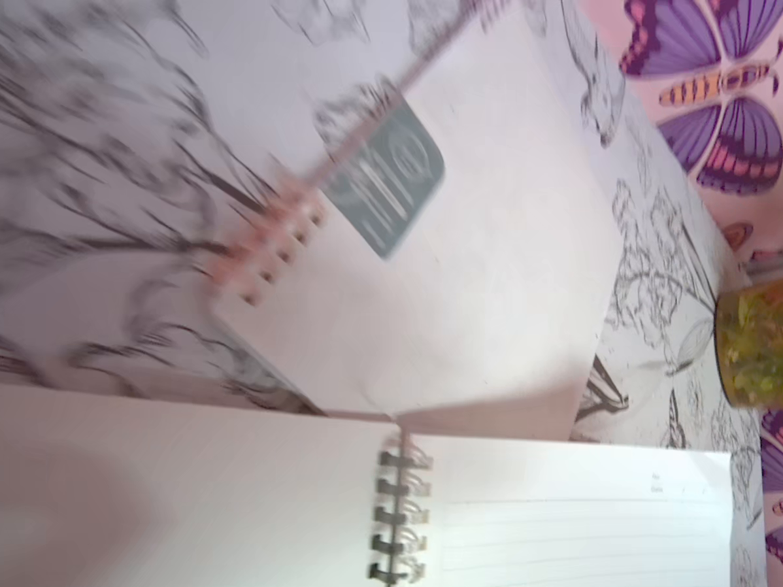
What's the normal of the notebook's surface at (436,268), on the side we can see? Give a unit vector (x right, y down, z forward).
(0.59, -0.25, -0.77)
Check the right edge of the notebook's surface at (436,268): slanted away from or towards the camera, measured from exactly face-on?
Away
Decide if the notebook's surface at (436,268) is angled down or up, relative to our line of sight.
Up
